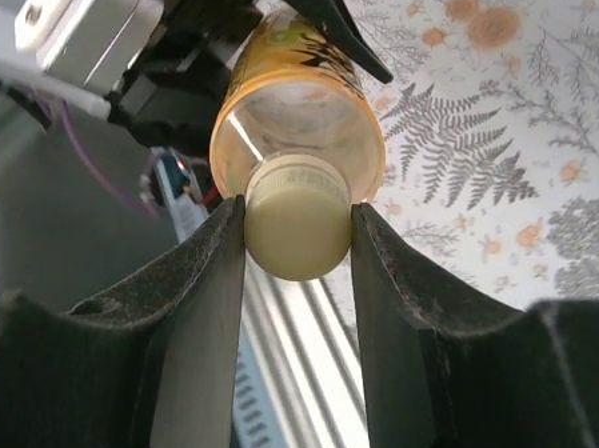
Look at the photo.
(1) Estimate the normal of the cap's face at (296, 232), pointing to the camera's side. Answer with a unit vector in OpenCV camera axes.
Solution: (0.02, 0.43, -0.90)
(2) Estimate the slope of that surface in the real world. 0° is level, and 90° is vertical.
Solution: 52°
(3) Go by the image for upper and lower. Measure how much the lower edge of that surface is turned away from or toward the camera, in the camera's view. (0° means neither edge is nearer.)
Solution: 26° away
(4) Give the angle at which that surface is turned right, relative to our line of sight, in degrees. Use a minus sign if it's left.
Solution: 1
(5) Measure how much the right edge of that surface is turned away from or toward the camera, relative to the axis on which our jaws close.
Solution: 2° away
